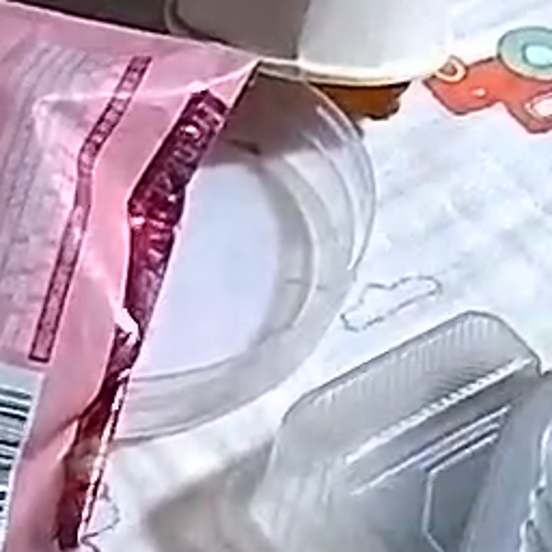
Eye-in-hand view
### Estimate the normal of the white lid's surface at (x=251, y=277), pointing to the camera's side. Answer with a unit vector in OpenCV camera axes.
[0.09, -0.69, -0.72]

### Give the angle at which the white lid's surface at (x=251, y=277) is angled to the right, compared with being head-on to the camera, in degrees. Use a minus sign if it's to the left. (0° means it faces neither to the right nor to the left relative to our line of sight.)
6

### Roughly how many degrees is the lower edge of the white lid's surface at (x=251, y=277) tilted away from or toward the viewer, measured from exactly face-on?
Toward by 44°

